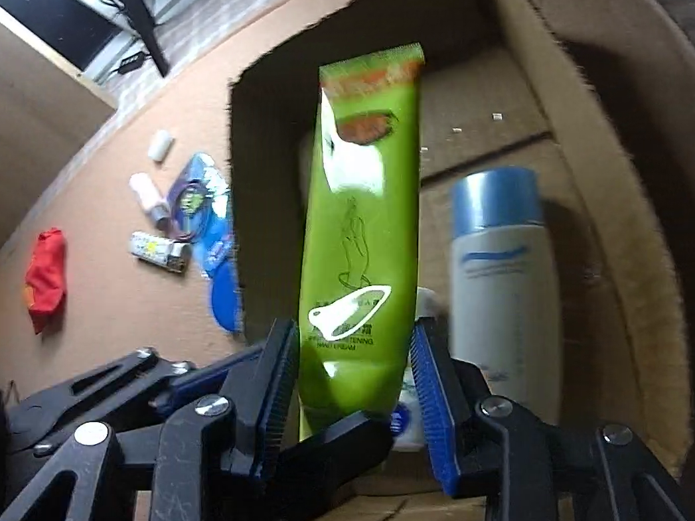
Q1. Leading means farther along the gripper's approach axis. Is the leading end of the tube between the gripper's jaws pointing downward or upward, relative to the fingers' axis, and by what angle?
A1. upward by 64 deg

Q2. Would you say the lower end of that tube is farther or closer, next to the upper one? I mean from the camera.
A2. closer

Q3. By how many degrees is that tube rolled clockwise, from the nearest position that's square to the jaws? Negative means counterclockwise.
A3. 5

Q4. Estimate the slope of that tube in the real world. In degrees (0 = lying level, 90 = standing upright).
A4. 3 deg

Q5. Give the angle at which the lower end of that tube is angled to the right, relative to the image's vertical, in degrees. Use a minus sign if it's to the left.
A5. -5

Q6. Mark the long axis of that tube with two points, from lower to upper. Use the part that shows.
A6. column 345, row 442 and column 377, row 39

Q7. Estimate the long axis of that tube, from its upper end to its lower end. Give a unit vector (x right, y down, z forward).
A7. [-0.08, 0.99, -0.11]

